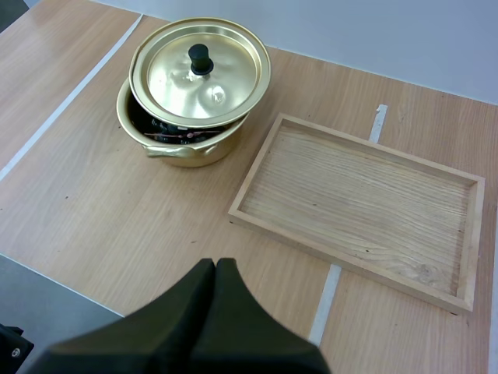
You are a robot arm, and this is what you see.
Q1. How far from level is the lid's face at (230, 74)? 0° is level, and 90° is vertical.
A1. 6 degrees

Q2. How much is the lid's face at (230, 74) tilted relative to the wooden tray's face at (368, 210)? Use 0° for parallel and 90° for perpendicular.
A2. 5 degrees

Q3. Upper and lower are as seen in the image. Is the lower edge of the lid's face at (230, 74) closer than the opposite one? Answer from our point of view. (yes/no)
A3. yes

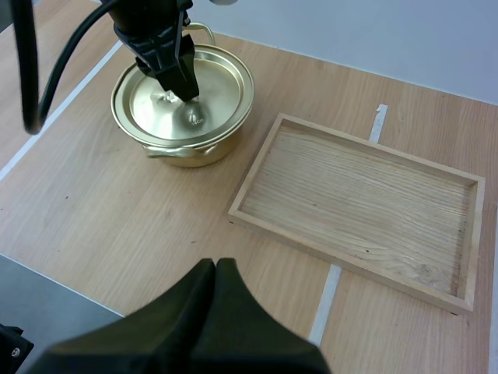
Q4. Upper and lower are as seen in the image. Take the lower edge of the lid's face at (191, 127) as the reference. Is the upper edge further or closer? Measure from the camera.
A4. further

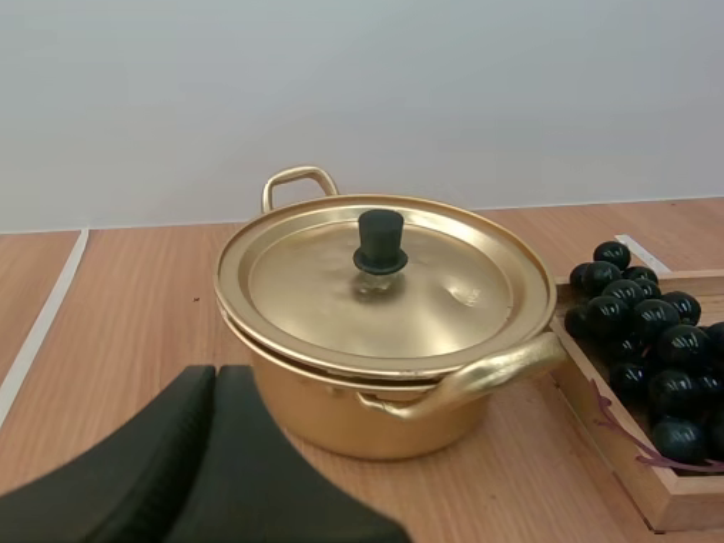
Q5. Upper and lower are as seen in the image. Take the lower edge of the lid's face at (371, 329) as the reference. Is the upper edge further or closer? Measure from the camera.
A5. further

